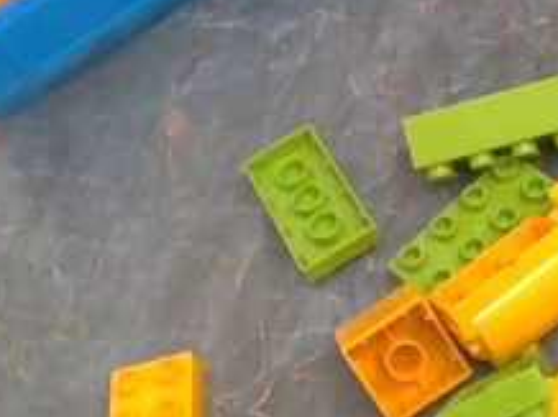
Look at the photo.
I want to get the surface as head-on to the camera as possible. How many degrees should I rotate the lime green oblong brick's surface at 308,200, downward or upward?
Turn it down by 37 deg

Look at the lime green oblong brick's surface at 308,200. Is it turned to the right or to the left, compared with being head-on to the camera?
Left

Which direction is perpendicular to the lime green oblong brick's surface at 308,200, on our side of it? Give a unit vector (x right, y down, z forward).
(-0.35, -0.56, -0.75)

